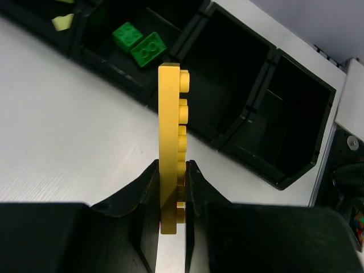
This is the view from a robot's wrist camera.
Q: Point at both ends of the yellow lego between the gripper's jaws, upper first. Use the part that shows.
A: <171, 63> and <171, 234>
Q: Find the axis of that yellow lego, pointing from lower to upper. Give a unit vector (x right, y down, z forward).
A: x=0.02, y=-0.95, z=-0.32
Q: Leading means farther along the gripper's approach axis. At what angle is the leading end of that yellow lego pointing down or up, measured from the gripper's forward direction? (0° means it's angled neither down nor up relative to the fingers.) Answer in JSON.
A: {"direction": "up", "degrees": 59}
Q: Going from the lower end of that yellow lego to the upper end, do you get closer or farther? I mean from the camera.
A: Closer.
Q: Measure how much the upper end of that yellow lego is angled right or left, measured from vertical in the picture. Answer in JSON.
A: {"direction": "none", "degrees": 0}
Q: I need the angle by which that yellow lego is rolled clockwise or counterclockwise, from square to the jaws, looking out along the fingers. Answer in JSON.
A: {"direction": "clockwise", "degrees": 1}
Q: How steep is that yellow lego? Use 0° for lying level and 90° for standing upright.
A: 32°.
